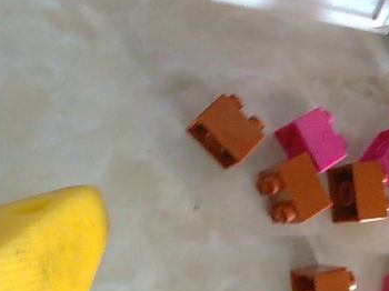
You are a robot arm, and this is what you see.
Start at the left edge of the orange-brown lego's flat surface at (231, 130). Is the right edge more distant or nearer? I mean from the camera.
More distant
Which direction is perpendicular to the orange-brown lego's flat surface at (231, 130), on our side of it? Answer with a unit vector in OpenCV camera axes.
[0.15, -0.16, -0.98]
